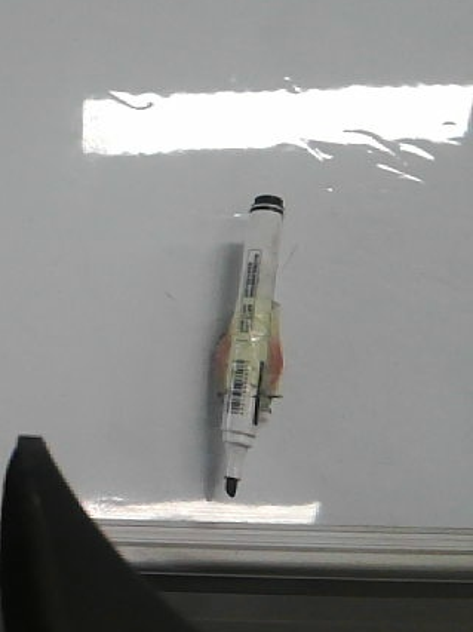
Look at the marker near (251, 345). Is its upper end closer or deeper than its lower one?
Deeper
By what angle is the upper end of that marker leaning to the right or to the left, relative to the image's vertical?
Right by 7°
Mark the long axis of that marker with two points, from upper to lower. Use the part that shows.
(269, 196) and (233, 496)
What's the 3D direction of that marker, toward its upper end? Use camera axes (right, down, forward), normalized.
[0.12, -0.95, 0.30]
